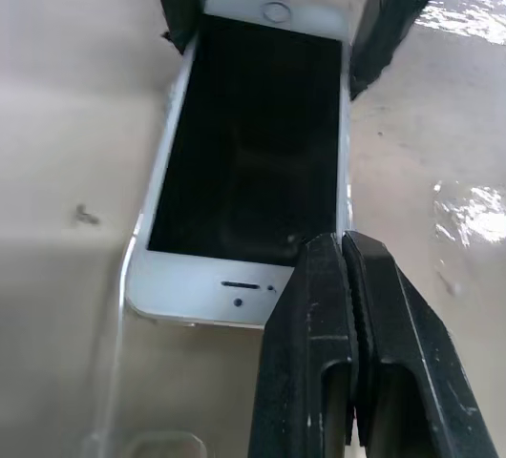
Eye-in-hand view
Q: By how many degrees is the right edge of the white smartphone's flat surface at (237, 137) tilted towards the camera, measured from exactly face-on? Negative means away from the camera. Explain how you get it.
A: Normal (right, down, forward): (0.06, -0.32, -0.95)
Result: -2
